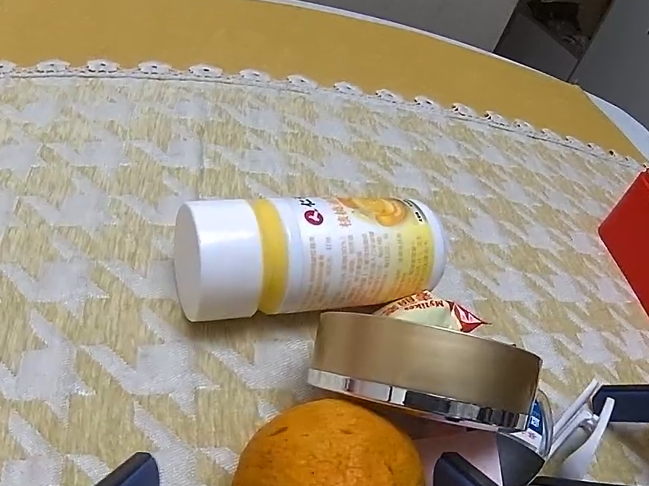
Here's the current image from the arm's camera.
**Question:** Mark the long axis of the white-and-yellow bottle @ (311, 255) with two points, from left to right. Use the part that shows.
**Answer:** (174, 270) and (447, 244)

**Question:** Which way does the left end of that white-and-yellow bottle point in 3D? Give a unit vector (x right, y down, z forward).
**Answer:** (-0.89, 0.08, -0.45)

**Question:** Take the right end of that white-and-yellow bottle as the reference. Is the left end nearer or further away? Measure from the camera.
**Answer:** nearer

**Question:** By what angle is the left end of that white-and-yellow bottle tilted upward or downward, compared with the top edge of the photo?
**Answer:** down by 5 degrees

